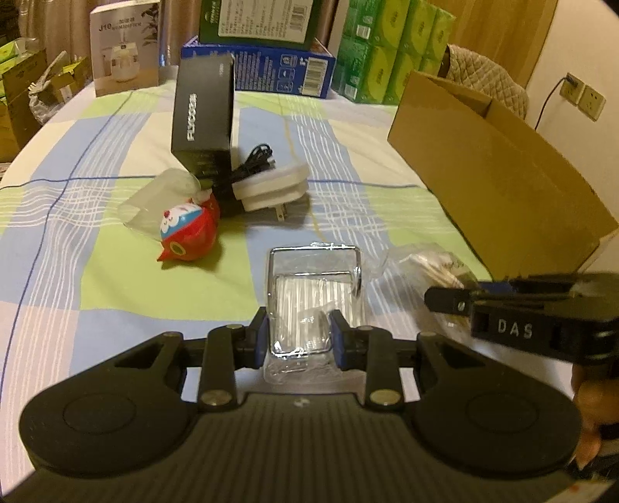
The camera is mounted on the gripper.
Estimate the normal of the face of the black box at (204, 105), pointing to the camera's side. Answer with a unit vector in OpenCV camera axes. x=0.21, y=0.13, z=-0.97
